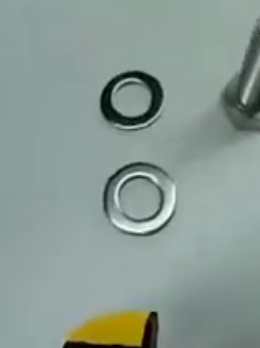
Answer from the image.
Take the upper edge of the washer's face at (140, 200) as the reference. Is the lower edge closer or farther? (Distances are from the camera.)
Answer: Closer.
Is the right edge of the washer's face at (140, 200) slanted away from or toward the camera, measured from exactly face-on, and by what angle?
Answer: 6 degrees toward.
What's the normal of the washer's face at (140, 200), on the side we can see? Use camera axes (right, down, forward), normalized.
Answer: (-0.12, -0.29, -0.95)
